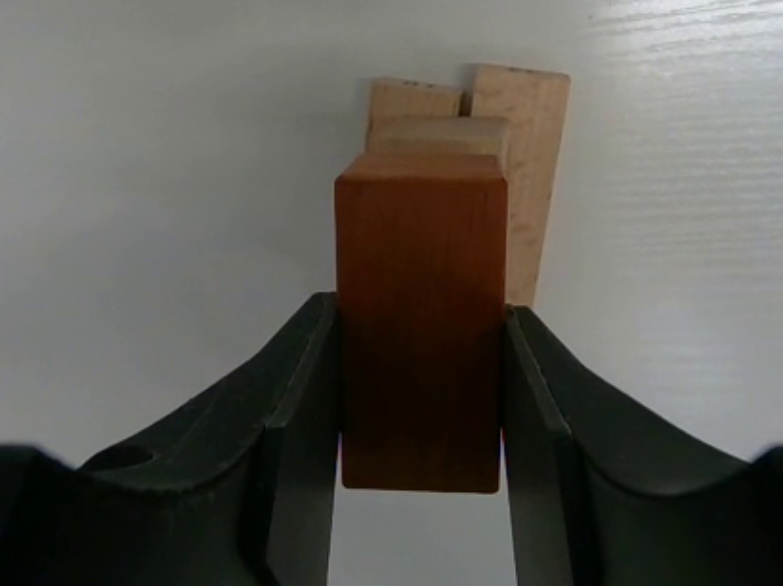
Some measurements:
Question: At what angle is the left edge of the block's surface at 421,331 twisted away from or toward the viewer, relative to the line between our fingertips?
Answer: away by 4°

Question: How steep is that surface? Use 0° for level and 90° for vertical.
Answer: 6°

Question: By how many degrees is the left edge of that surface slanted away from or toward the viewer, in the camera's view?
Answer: away by 5°

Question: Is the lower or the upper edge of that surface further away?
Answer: lower

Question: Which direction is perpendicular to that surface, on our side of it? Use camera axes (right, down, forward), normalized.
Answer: x=-0.12, y=0.30, z=-0.95

